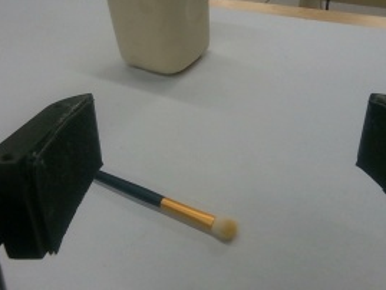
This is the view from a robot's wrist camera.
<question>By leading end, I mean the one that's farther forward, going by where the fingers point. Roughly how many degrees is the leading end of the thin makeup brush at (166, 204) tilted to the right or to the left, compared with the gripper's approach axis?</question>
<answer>63° left</answer>
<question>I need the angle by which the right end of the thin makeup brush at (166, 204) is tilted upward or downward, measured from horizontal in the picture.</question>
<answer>23° down</answer>
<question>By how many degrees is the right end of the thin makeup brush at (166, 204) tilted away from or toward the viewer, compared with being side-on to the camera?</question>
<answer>26° toward</answer>
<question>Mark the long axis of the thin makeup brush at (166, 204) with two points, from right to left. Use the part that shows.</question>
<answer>(236, 233) and (96, 174)</answer>
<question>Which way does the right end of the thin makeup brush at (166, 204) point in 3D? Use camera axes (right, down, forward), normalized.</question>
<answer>(0.87, 0.28, -0.41)</answer>
